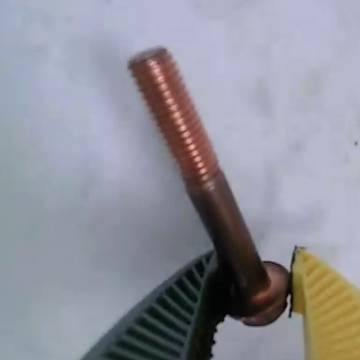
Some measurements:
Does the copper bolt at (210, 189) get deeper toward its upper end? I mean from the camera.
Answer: no
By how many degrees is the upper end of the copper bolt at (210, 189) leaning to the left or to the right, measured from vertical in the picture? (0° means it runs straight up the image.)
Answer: 26° to the left
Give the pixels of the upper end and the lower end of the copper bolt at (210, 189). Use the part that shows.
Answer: (142, 52) and (275, 320)
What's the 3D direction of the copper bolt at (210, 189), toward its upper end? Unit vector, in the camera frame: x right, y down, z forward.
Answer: [-0.44, -0.86, -0.27]
